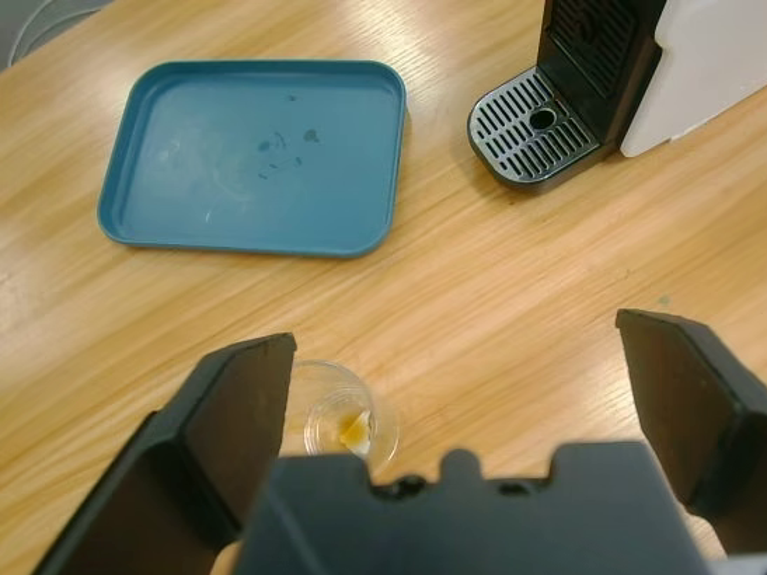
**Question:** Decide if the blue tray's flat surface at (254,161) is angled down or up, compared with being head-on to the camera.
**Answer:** up

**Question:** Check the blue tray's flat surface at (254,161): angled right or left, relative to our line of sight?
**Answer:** left

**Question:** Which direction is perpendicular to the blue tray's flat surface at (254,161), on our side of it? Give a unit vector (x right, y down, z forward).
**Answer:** (-0.22, -0.35, -0.91)

